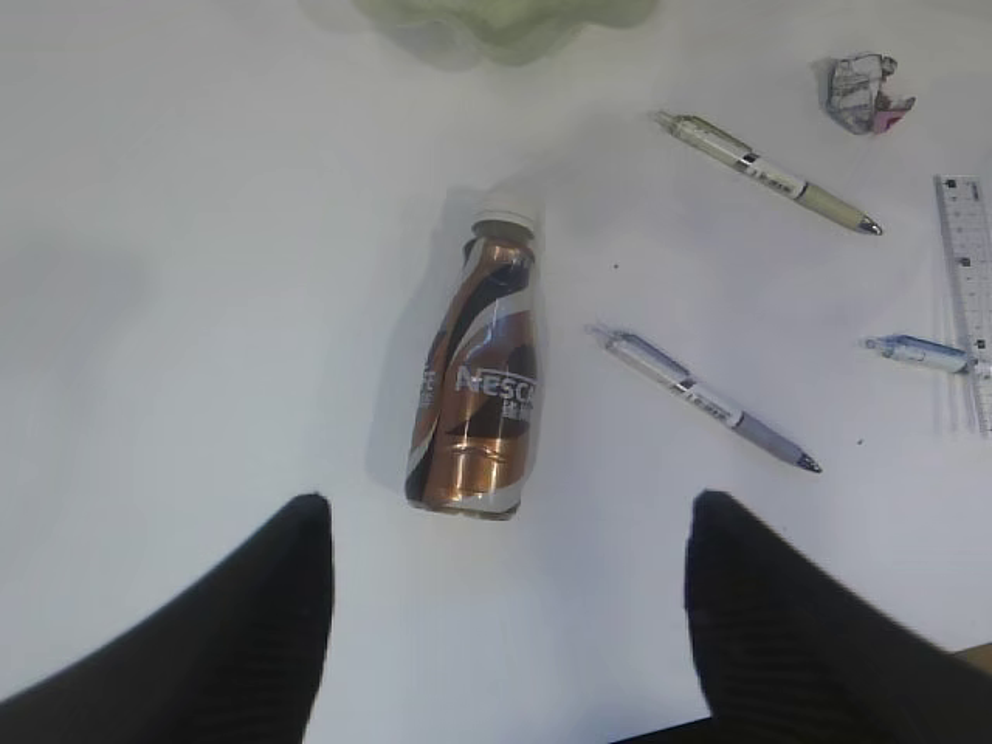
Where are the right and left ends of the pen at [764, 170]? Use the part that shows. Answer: [880, 236] and [655, 108]
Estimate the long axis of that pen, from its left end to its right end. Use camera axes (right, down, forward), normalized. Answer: [0.87, 0.49, 0.04]
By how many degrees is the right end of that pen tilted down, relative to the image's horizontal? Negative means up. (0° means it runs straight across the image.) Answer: 30
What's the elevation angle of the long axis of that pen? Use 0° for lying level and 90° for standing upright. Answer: 1°
